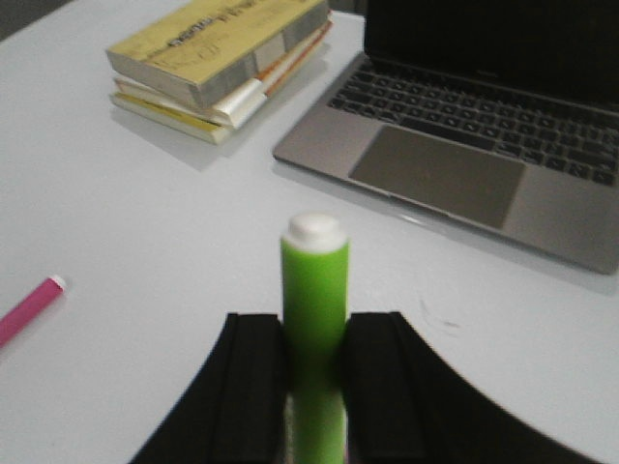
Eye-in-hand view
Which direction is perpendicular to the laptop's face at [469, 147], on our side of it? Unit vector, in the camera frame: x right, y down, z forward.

x=-0.06, y=-0.64, z=-0.77

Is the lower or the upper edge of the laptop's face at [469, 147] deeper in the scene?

upper

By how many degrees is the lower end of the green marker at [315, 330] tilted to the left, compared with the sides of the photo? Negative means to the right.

0

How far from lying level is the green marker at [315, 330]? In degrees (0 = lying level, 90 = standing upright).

67°

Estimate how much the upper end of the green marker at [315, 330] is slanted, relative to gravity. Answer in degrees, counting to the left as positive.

-8

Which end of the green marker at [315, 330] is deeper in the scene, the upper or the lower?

lower

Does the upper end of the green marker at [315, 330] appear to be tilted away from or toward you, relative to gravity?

away

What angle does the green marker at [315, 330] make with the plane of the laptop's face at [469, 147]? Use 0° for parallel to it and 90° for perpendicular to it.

67°

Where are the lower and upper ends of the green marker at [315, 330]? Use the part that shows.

[315, 463] and [315, 213]

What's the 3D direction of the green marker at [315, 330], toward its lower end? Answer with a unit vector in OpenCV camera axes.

x=0.01, y=0.89, z=0.46

